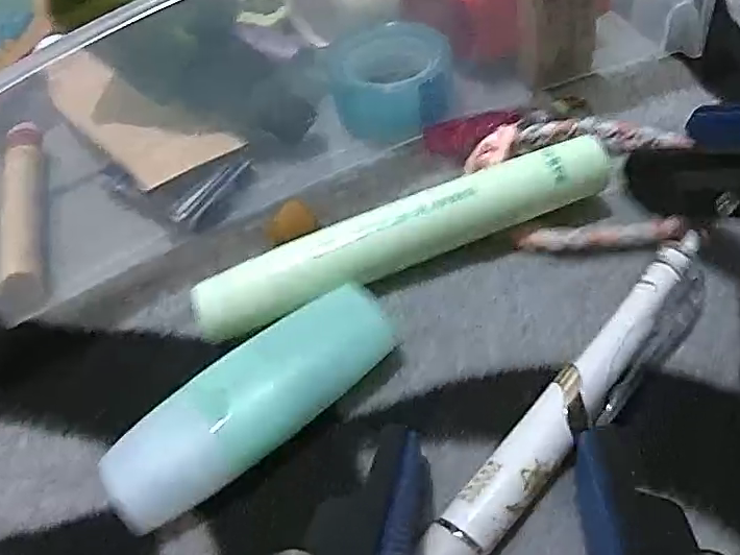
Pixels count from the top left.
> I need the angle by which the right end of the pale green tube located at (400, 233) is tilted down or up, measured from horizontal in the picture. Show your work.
Ends: right (608, 156); left (194, 316)
Result: up by 21°
